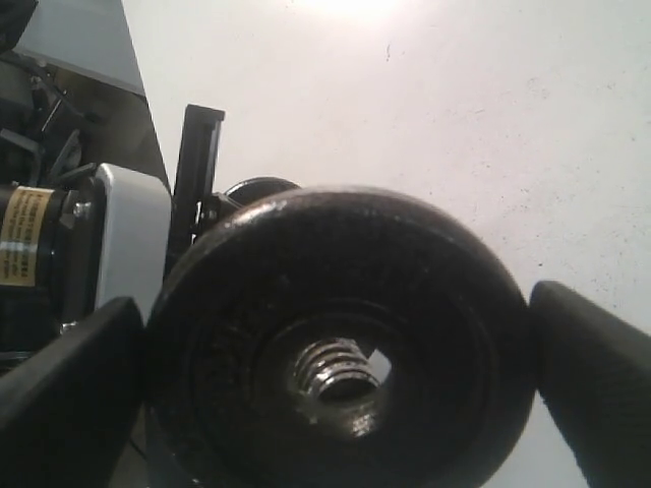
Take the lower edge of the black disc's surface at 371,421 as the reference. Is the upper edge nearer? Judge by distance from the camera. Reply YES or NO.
YES

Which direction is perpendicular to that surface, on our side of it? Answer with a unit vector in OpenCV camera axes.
(0.01, 0.22, -0.98)

